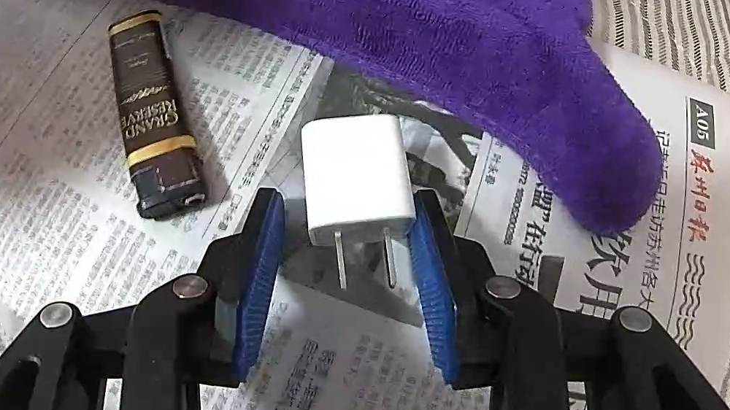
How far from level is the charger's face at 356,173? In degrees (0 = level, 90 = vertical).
3 degrees

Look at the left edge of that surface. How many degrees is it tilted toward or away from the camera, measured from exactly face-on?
away by 1 degree

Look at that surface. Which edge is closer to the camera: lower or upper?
lower

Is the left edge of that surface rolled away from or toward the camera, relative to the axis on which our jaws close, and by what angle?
away by 2 degrees

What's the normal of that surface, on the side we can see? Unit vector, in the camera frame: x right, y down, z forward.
(0.00, -0.30, -0.95)

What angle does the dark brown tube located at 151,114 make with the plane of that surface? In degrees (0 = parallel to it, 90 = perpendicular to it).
1 degree

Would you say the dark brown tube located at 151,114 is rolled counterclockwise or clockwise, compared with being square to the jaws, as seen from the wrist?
counterclockwise

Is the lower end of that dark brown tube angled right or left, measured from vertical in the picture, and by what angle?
right by 14 degrees

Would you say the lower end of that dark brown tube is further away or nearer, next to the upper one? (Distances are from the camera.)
nearer

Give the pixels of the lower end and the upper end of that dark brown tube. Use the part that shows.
179,213 and 131,14

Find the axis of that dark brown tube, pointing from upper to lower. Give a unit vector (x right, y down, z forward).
(0.44, 0.86, -0.25)

